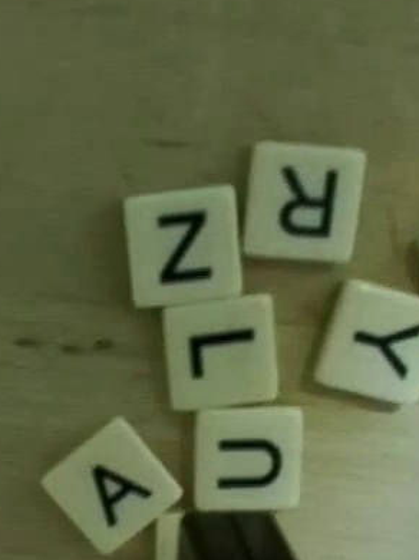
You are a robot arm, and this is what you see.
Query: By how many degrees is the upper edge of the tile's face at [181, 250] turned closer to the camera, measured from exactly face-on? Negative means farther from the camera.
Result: 2
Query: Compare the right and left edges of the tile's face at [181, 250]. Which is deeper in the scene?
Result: Right.
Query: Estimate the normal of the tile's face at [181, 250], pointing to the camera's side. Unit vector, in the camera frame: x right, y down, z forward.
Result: [0.20, 0.07, -0.98]
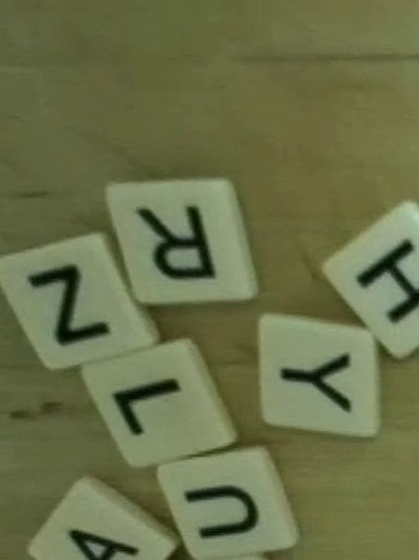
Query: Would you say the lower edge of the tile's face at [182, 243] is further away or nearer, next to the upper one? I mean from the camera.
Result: Further away.
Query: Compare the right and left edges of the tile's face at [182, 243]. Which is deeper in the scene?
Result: Left.
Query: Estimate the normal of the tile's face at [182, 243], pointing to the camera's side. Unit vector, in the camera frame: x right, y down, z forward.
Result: [-0.43, 0.19, -0.88]
